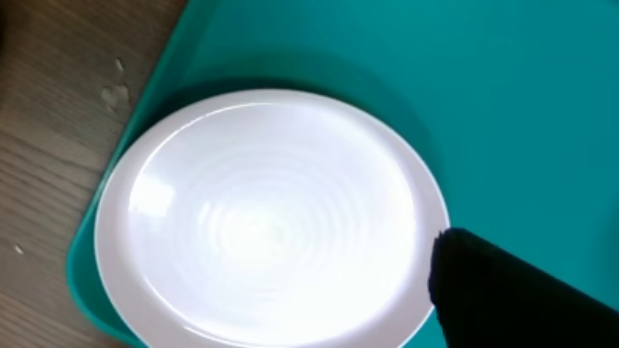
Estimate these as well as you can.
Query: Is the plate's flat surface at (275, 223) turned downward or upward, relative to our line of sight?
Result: downward
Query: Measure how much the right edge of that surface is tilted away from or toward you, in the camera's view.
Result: 3 degrees away from me
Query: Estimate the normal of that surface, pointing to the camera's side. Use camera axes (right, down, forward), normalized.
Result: (0.11, 0.47, -0.88)
